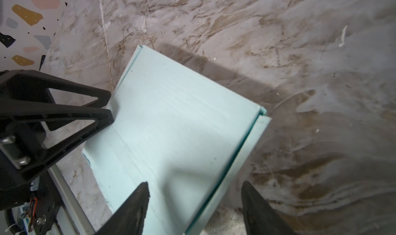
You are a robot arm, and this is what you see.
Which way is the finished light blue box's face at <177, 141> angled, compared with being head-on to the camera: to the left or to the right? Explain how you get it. Normal (right, down, forward): x=-0.40, y=-0.21, z=-0.89
Result: to the left
